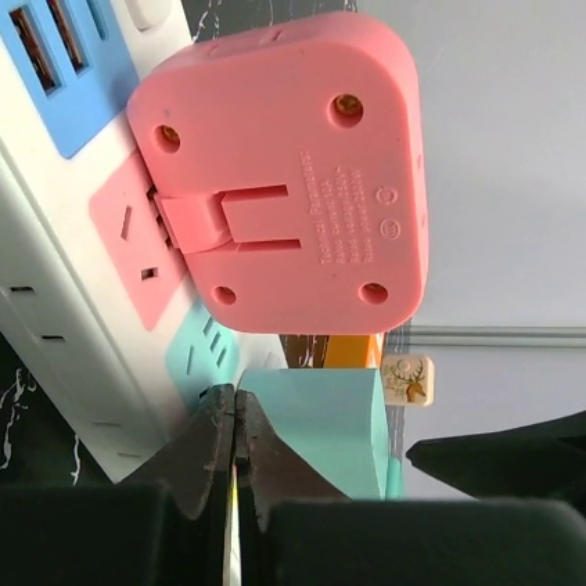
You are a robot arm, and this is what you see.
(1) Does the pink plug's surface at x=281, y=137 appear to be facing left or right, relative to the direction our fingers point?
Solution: left
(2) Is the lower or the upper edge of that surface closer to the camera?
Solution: the upper edge
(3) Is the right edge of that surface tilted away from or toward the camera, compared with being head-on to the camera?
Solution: toward the camera
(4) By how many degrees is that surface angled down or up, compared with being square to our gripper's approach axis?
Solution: 4 deg up
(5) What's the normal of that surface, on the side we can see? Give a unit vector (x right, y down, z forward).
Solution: (-0.26, 0.62, -0.74)
